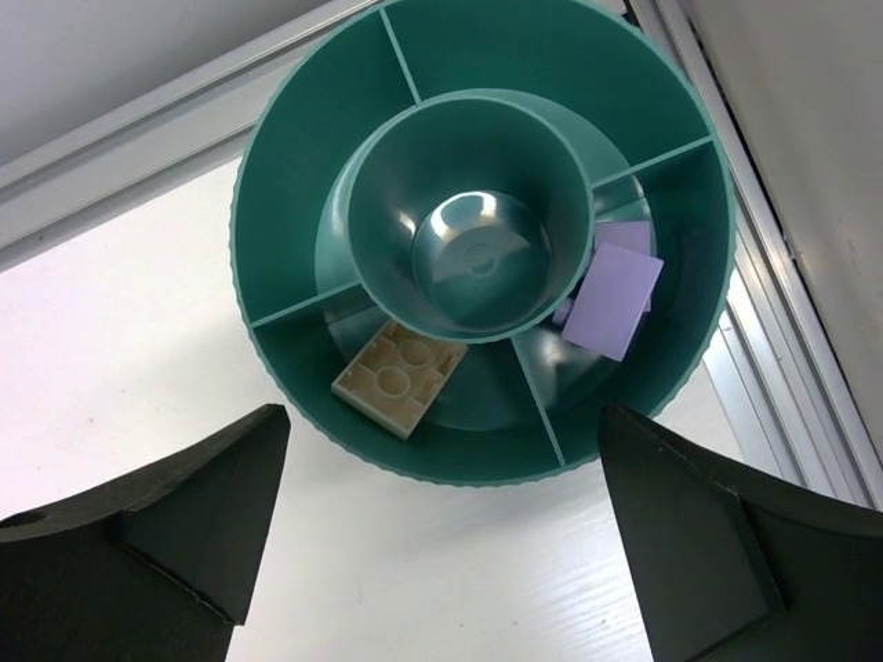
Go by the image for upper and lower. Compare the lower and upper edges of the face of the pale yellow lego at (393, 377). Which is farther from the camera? upper
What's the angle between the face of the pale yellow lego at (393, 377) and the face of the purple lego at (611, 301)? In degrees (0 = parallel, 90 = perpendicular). 43°
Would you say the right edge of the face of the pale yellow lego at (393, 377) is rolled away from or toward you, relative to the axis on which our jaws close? away
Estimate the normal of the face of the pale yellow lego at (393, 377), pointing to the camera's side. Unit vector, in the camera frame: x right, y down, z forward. x=0.29, y=-0.57, z=-0.77
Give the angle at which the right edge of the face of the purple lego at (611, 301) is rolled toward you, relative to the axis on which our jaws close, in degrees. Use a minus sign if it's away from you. 8
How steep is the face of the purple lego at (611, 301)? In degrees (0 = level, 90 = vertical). 3°
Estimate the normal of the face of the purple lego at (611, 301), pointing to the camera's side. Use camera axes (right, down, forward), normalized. x=-0.15, y=-0.03, z=-0.99
